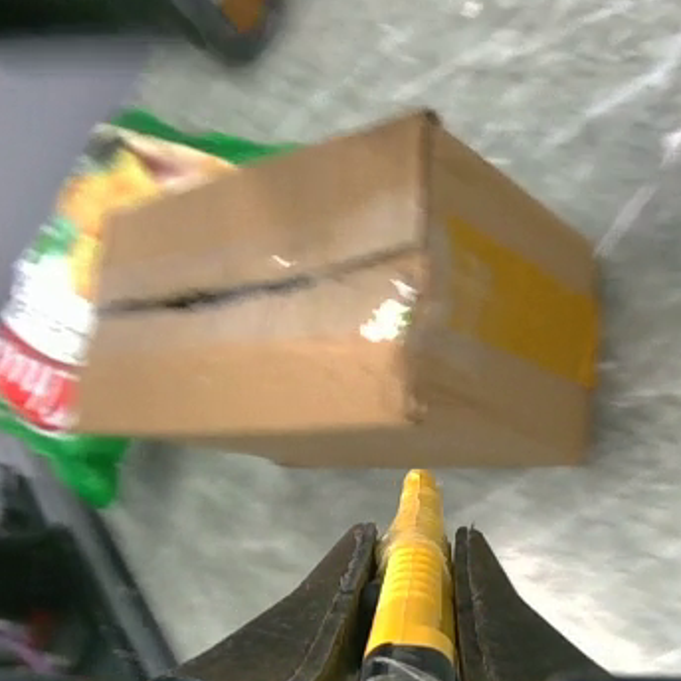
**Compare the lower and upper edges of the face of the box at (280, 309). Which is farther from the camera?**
The upper edge.

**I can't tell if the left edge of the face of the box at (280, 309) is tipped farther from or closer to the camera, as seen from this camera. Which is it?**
Farther from the camera.

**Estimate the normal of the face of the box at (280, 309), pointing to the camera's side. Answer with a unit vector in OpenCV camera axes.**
[-0.67, -0.26, -0.70]

